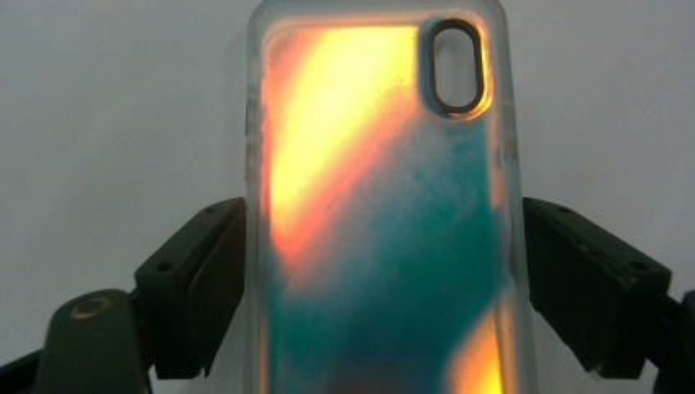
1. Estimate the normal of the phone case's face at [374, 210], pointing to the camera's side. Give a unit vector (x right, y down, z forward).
x=0.01, y=-0.13, z=-0.99
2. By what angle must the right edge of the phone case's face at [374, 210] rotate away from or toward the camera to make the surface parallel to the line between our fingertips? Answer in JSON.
{"turn": "none", "degrees": 0}
